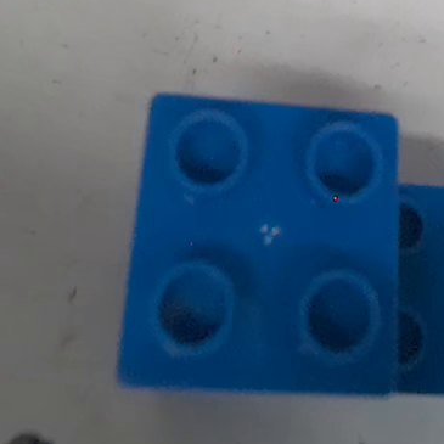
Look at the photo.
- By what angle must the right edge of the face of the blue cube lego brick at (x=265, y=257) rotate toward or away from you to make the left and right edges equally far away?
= Turn it toward me by 4°.
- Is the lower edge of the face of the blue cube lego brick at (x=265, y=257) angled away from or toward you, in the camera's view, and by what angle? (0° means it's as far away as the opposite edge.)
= Toward me by 5°.
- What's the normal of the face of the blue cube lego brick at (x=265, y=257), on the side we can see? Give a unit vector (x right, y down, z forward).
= x=0.02, y=-0.13, z=-0.99
